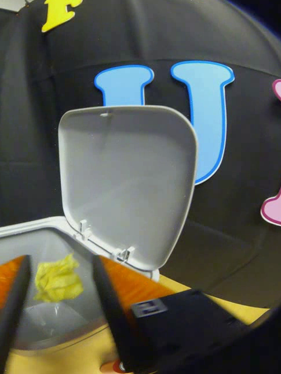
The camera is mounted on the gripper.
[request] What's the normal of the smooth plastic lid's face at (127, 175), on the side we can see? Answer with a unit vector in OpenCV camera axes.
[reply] x=-0.55, y=0.21, z=-0.81
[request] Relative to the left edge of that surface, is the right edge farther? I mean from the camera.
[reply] No.
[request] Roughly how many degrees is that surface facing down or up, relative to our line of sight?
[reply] Down by 12°.
